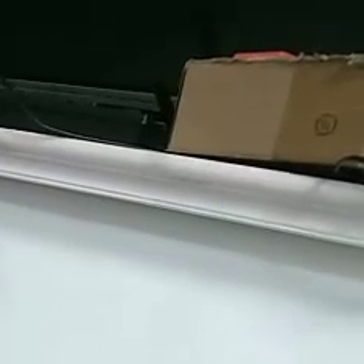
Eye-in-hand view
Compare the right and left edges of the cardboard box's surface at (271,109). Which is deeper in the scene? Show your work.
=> Normal (right, down, forward): (-0.42, -0.04, -0.91)
Result: left
